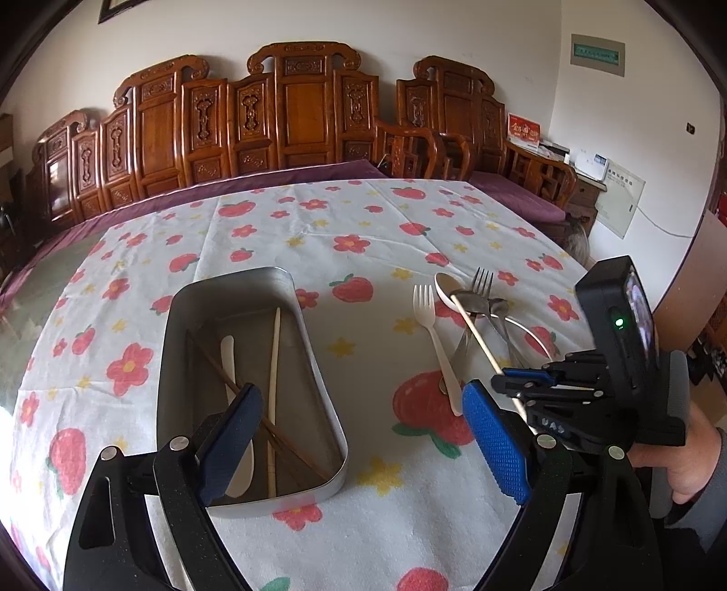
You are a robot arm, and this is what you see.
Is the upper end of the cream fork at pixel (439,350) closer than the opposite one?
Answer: nope
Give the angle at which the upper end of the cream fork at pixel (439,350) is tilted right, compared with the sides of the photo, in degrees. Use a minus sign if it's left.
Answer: -20
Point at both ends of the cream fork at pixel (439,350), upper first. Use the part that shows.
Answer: (414,286) and (462,415)
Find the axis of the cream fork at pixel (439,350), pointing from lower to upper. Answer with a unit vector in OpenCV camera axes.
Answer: (-0.10, -0.62, 0.78)
